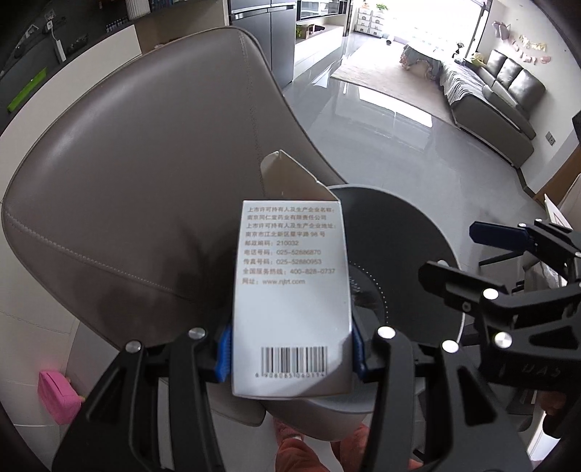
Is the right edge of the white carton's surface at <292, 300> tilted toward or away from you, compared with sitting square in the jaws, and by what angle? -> 0°
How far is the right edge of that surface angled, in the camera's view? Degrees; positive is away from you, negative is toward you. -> 1
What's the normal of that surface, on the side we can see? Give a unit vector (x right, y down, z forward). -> [0.01, -0.40, -0.91]
